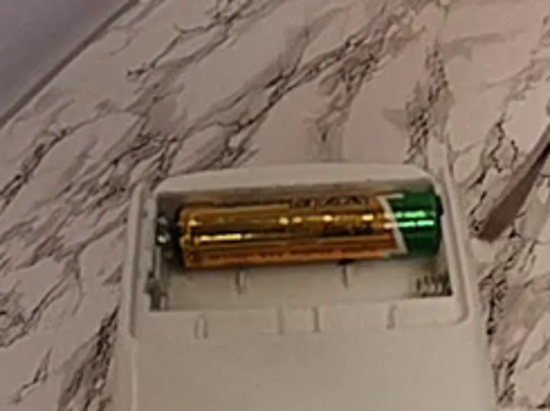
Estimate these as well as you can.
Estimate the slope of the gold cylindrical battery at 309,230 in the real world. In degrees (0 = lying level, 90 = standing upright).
14°
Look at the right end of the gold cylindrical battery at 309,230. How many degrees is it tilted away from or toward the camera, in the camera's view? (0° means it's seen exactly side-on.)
0°
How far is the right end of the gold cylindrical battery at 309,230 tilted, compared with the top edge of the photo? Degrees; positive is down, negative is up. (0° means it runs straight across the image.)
-4
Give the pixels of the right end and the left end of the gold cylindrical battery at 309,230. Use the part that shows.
442,221 and 177,239
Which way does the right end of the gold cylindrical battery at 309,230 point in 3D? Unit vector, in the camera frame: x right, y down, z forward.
x=1.00, y=-0.07, z=-0.04
